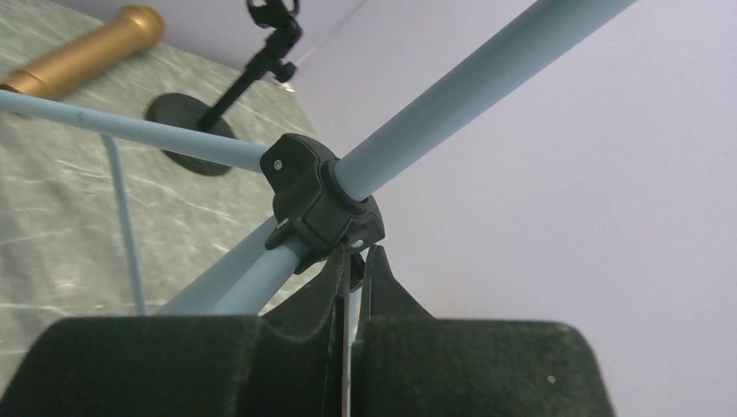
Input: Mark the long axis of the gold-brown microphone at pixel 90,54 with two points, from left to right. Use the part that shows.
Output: 11,97 and 160,16
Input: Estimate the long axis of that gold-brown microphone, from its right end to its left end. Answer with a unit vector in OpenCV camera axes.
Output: (-0.06, 0.65, -0.76)
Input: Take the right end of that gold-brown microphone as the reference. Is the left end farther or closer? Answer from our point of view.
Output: Closer
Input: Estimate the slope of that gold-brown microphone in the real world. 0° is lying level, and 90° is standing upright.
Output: 4°
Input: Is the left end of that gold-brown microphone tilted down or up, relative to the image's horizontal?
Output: Down
